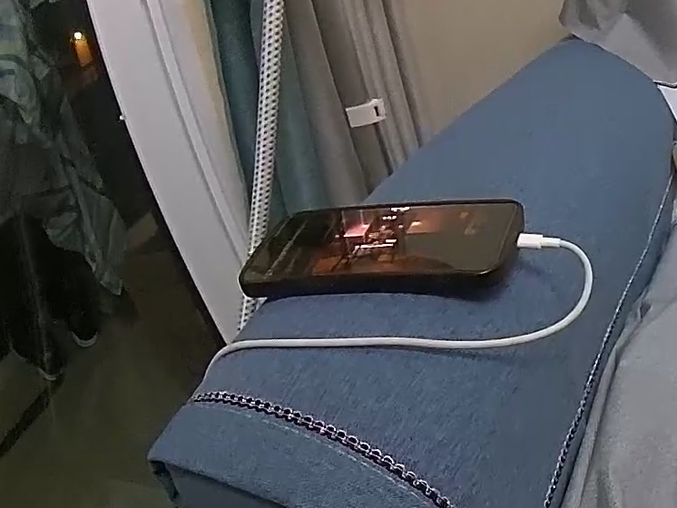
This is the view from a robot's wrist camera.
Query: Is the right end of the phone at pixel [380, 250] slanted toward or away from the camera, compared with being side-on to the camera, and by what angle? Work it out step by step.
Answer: Ends: right [524, 241]; left [238, 265]
Axis, left to right (right, down, forward): (0.91, -0.06, -0.40)
Result: Toward the camera by 21°
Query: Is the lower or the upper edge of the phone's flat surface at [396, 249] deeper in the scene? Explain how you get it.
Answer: Normal (right, down, forward): (-0.28, -0.81, -0.51)
Result: The upper edge
